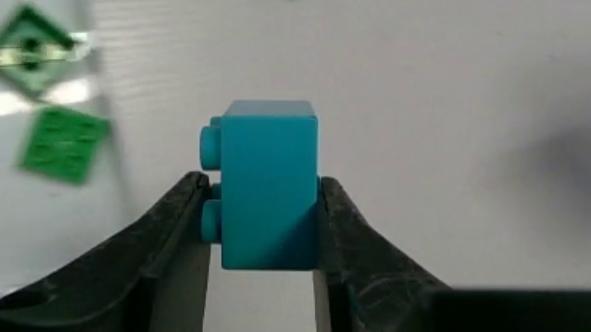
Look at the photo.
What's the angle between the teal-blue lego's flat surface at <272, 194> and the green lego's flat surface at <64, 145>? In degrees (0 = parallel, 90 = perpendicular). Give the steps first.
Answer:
Normal (right, down, forward): [0.10, 0.24, -0.96]
Other normal: [0.35, 0.05, -0.93]
Result: 18°
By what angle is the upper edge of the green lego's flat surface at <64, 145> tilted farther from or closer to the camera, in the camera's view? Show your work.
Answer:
Normal (right, down, forward): [0.35, 0.05, -0.93]
Result: 1° closer to the camera
